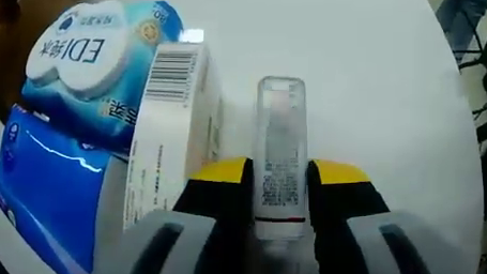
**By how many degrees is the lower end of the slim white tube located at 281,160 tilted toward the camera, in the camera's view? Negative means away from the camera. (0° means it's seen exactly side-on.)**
11

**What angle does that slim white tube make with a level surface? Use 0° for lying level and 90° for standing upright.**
1 degree.

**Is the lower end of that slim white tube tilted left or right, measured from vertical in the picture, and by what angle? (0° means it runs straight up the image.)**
2 degrees left.

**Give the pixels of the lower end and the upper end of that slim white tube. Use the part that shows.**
277,242 and 283,76

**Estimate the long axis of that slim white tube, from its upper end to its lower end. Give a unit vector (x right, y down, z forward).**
[-0.10, 0.96, -0.26]

